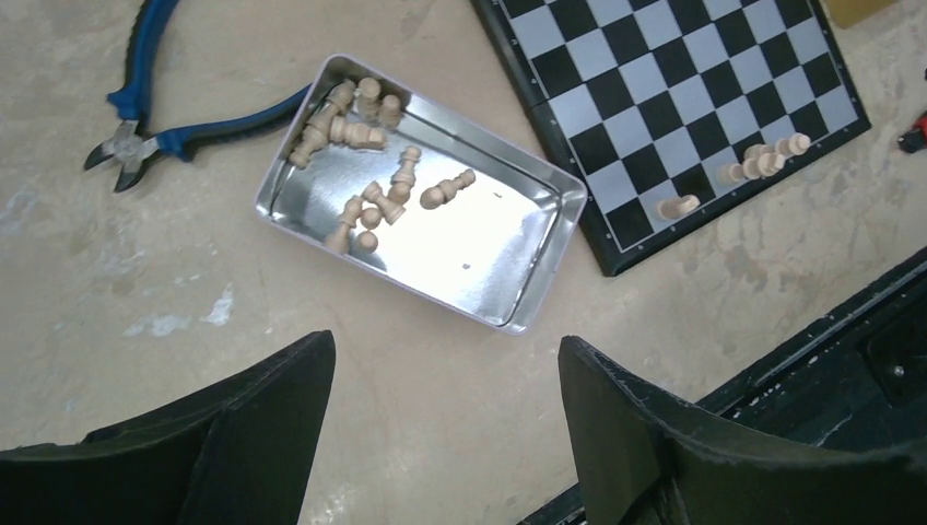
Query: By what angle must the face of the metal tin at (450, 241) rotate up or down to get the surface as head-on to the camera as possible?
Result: turn it 2° down
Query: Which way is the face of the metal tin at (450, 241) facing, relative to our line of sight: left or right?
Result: right
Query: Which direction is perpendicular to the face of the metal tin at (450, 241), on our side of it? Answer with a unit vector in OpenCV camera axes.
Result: [0.18, 0.00, -0.98]
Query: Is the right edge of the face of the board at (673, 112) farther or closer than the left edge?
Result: farther
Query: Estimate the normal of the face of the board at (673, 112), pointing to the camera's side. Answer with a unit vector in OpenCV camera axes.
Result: [0.18, -0.01, -0.98]
